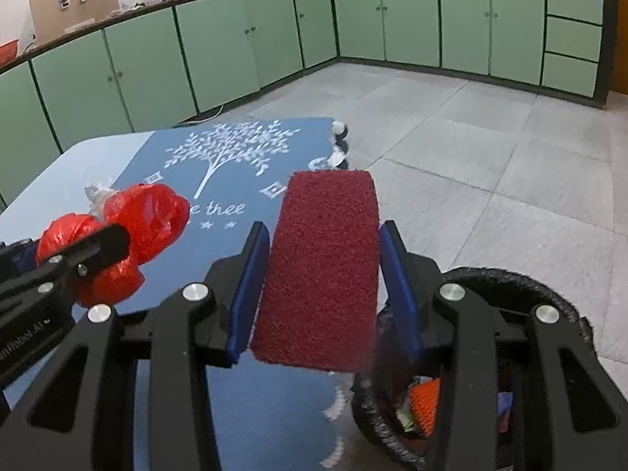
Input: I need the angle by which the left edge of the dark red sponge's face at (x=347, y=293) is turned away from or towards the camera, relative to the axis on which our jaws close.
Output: Towards by 2 degrees.
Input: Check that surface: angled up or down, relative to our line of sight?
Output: Up.
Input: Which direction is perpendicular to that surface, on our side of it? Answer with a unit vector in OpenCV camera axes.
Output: x=0.00, y=-0.49, z=-0.87
